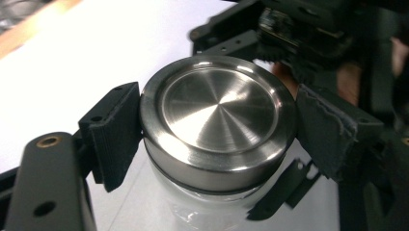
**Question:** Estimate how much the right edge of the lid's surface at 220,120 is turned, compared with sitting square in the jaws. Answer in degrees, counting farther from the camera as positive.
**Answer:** 2

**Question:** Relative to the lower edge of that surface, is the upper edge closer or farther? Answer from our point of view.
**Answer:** farther

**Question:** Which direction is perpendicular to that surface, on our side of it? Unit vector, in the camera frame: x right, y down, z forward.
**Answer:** (0.04, -0.56, -0.83)

